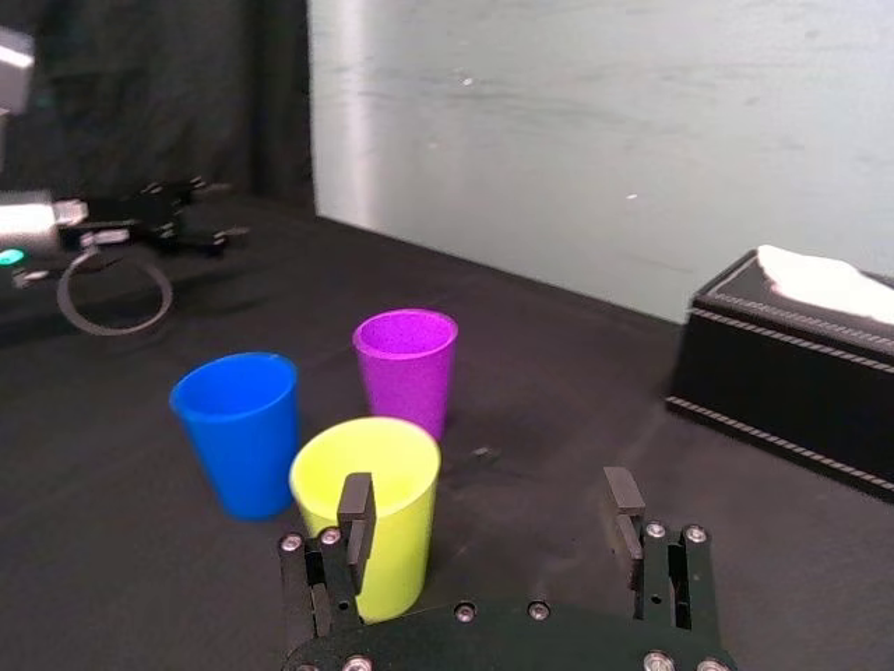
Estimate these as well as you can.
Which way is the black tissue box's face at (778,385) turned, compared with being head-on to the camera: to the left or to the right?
Left

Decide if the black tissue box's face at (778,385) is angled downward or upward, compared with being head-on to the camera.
Down

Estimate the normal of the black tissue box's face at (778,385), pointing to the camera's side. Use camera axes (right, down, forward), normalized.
(-0.69, 0.36, -0.63)

